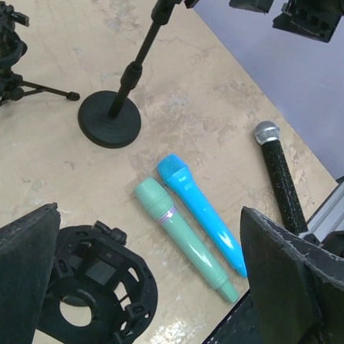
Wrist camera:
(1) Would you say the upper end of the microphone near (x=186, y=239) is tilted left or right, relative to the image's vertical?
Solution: Left.
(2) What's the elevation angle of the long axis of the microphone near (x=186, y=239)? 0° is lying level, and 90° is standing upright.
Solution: 4 deg.
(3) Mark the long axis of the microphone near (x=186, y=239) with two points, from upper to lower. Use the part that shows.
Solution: (x=142, y=182) and (x=235, y=301)
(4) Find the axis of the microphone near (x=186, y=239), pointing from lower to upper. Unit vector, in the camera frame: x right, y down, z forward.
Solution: (-0.62, -0.79, -0.02)
